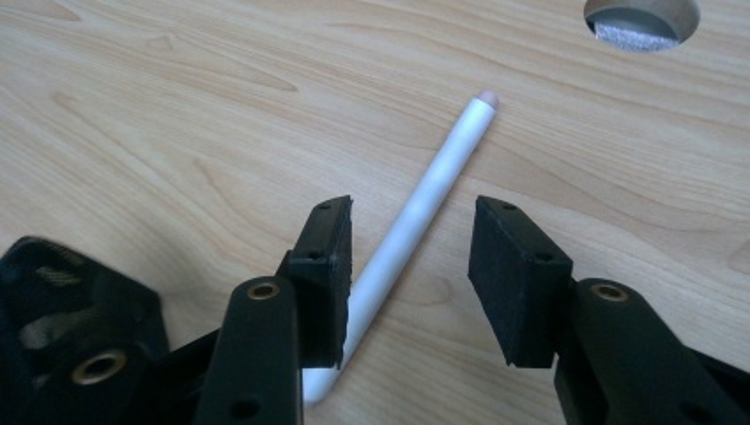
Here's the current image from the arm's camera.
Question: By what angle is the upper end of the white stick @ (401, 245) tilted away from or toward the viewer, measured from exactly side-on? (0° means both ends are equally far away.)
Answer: 15° away

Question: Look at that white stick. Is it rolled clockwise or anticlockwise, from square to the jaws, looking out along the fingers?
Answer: clockwise

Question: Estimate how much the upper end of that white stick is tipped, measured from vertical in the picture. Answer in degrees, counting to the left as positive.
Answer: -29

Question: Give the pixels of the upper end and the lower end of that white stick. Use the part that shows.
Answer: (488, 90) and (310, 406)

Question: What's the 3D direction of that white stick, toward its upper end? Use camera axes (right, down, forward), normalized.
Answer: x=0.50, y=-0.83, z=0.25

